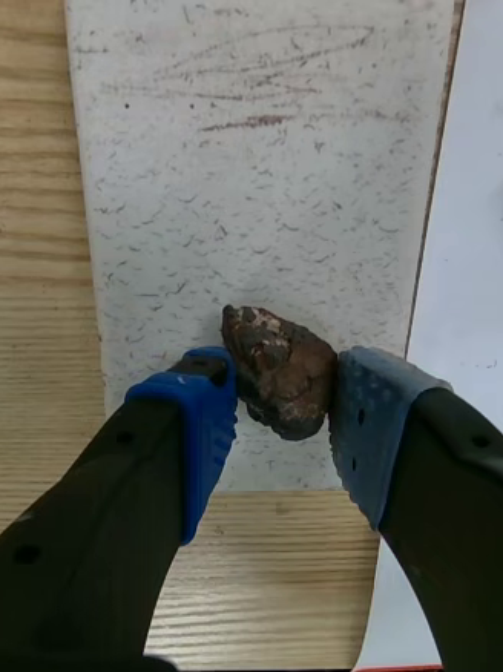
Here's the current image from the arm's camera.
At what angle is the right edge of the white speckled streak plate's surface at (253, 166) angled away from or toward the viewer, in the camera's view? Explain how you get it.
Normal (right, down, forward): (0.05, 0.39, -0.92)
Result: Away by 3 degrees.

